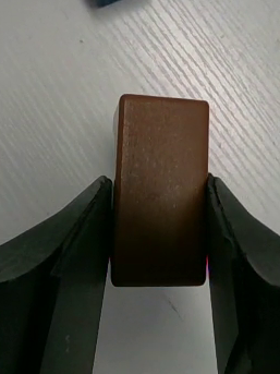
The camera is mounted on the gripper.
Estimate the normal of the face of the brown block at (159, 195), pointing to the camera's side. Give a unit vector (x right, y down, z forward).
(0.11, -0.03, -0.99)
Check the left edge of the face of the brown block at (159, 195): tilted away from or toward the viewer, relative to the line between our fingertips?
toward
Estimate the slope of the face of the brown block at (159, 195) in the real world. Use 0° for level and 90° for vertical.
9 degrees
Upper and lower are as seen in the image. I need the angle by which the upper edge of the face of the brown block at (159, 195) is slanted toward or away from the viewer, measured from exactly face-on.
0 degrees
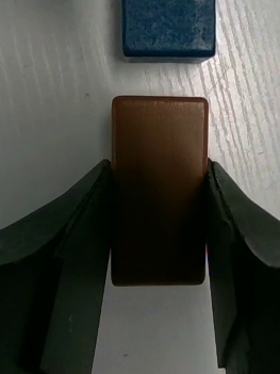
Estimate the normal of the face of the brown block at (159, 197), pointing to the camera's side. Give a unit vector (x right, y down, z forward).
(-0.01, 0.19, -0.98)
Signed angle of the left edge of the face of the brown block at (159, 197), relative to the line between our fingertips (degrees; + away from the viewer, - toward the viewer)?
-4
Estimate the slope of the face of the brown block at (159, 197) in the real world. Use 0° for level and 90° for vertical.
2 degrees
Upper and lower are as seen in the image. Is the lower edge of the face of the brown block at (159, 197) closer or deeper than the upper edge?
deeper
